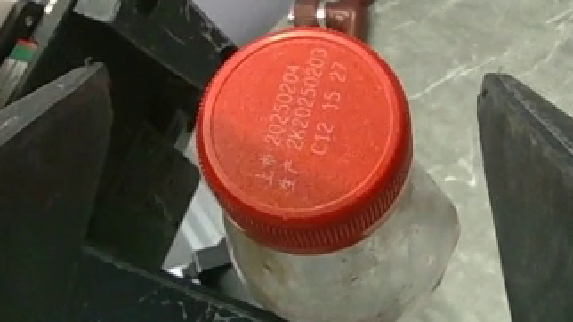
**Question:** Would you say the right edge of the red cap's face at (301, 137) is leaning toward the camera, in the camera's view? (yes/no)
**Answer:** yes

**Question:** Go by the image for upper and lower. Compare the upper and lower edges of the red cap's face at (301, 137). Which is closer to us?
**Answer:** lower

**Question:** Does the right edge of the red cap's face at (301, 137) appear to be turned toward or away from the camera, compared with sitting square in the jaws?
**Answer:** toward

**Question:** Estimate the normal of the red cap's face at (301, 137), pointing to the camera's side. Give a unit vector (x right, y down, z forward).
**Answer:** x=-0.21, y=-0.29, z=-0.93

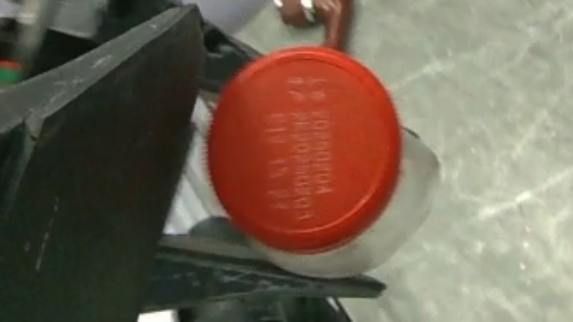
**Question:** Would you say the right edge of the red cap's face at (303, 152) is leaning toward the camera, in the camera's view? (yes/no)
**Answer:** yes

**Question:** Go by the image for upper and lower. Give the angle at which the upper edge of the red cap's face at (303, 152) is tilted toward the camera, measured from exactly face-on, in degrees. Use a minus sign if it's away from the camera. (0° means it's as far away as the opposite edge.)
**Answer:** -5

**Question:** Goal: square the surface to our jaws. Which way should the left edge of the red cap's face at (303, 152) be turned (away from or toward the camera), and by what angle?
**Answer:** turn it 3 degrees toward the camera

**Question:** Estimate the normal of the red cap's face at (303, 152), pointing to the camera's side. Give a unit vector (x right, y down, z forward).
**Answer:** x=-0.21, y=-0.08, z=-0.97

